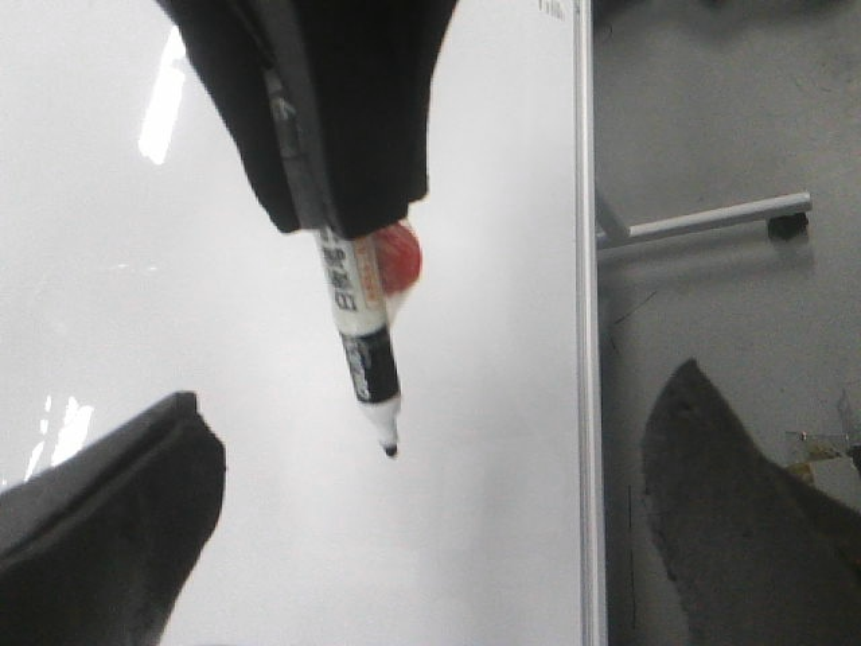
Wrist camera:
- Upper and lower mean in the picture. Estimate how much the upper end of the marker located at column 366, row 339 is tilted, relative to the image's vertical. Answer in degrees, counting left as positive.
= 12
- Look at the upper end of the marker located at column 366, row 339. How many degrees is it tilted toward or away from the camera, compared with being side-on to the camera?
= toward by 40 degrees
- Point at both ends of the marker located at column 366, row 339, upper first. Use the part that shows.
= column 342, row 224 and column 391, row 457
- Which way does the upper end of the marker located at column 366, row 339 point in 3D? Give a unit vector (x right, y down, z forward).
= x=-0.11, y=-0.78, z=-0.61
